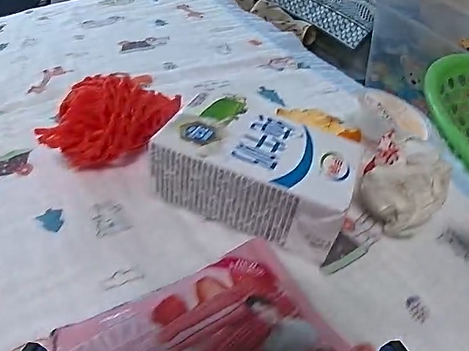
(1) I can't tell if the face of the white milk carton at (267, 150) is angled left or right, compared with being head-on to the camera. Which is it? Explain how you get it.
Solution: Normal (right, down, forward): [0.13, -0.74, -0.66]
Result: right
